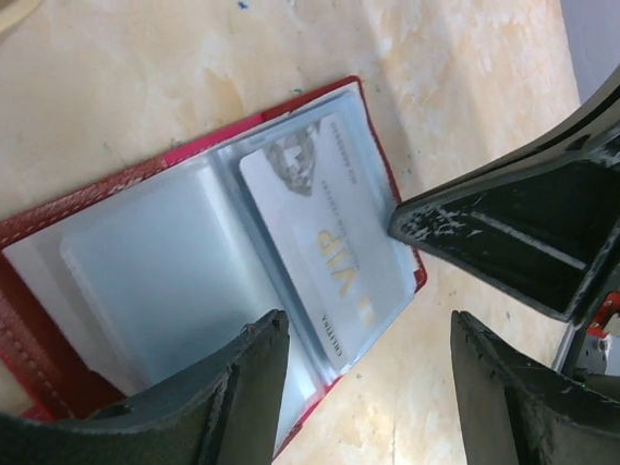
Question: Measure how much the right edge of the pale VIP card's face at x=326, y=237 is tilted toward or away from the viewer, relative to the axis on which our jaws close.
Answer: Away from the viewer by 51 degrees.

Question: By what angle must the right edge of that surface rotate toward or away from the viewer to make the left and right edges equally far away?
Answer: Turn it toward the viewer by 46 degrees.

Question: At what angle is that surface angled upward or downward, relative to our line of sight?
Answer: Upward by 6 degrees.

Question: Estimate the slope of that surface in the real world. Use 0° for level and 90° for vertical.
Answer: 1 degree.

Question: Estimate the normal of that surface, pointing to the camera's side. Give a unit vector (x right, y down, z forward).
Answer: x=0.70, y=-0.08, z=-0.71

